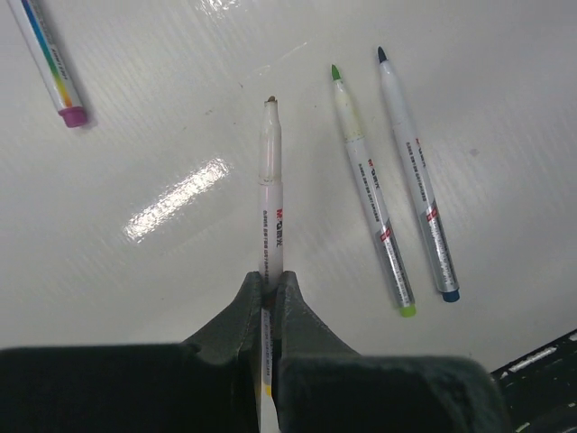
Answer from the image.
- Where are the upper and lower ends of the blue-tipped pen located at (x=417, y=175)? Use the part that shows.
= (x=379, y=46) and (x=453, y=302)
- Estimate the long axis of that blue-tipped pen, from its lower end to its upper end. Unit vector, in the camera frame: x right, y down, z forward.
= x=-0.35, y=-0.92, z=-0.19
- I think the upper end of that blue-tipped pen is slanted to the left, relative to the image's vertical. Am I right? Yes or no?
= Yes
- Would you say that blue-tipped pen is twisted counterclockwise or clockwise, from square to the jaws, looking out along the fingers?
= CCW
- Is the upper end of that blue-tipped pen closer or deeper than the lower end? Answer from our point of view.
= Closer
